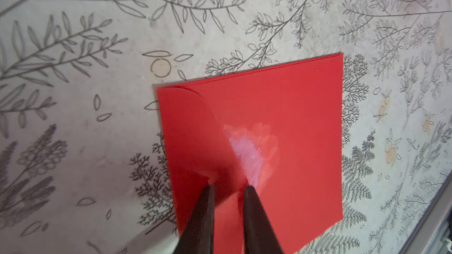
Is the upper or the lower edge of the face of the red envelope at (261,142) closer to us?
the upper edge
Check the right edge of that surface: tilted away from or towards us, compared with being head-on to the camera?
away from us
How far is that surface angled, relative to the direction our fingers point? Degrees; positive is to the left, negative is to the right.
-29
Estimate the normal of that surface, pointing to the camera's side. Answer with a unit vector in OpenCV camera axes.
[0.43, 0.33, -0.84]
